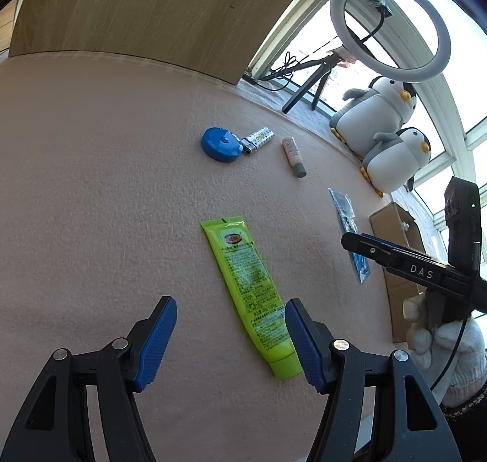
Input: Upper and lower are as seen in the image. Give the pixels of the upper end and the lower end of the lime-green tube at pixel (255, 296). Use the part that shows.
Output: (220, 213) and (290, 378)
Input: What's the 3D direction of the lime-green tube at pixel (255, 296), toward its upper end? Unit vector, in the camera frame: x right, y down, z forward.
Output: x=-0.39, y=-0.85, z=0.37
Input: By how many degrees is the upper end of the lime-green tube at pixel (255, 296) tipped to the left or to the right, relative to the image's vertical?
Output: to the left by 23 deg
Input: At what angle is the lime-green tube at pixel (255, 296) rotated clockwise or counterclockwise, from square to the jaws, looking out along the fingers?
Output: counterclockwise by 26 deg
